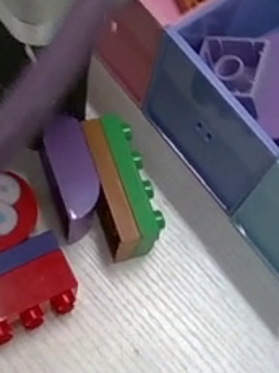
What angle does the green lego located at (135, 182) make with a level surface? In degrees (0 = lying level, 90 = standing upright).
1 deg
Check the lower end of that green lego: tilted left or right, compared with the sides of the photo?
right
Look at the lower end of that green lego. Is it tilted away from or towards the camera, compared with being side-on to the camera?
towards the camera
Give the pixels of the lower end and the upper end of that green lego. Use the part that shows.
(159, 250) and (109, 113)
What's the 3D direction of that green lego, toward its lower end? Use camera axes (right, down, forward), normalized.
[0.33, 0.89, -0.30]
